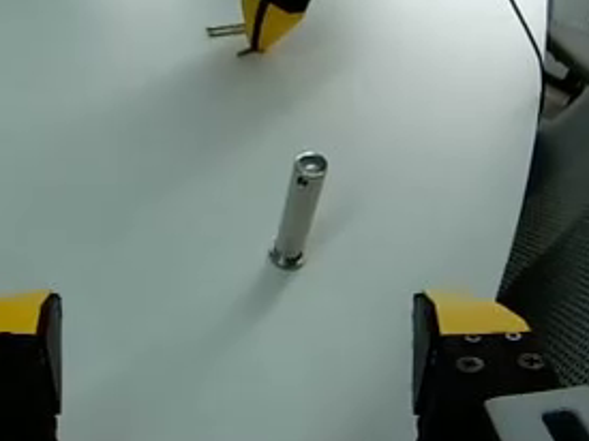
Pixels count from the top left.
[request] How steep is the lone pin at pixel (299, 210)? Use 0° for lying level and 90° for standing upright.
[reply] 90 deg
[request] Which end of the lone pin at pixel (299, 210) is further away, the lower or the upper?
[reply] The lower end
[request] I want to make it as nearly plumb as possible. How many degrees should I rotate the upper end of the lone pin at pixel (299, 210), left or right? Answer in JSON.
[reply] {"turn": "none", "degrees": 0}
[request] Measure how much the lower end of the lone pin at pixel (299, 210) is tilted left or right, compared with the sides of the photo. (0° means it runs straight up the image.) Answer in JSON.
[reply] {"direction": "left", "degrees": 16}
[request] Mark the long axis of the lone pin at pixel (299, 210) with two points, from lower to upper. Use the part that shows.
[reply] (282, 268) and (314, 152)
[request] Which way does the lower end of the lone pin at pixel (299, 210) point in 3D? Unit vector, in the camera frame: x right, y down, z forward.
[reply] [-0.17, 0.64, 0.75]
